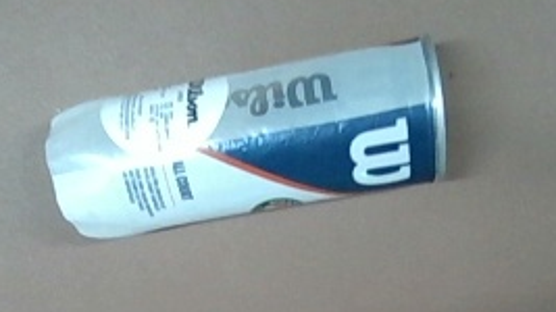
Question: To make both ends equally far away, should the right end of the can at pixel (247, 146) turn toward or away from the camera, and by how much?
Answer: turn it 7 degrees away from the camera

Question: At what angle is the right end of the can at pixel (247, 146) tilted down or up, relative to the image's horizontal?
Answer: 12 degrees up

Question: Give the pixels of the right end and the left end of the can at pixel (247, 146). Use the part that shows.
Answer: (443, 104) and (54, 188)

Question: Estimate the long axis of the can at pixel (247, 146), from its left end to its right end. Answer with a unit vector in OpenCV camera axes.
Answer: (0.98, -0.20, -0.08)

